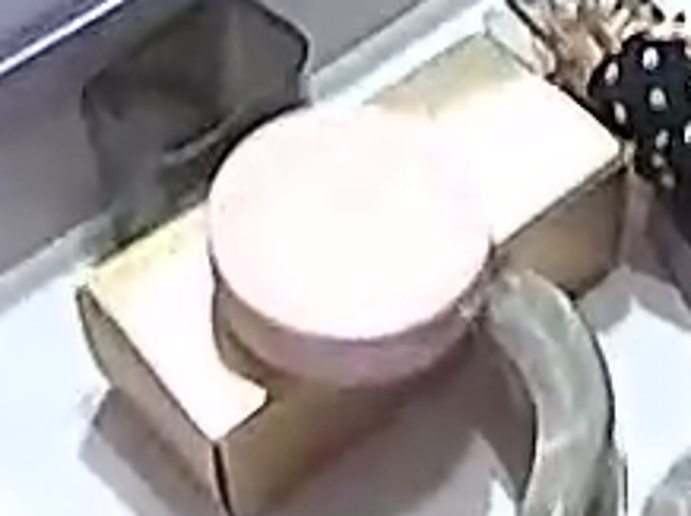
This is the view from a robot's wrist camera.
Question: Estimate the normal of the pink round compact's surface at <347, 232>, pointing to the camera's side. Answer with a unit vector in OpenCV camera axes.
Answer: x=-0.01, y=-0.53, z=-0.85

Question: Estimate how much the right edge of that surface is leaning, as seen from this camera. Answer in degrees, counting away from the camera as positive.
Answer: 0

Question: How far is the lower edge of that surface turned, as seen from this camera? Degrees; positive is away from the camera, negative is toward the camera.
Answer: -33

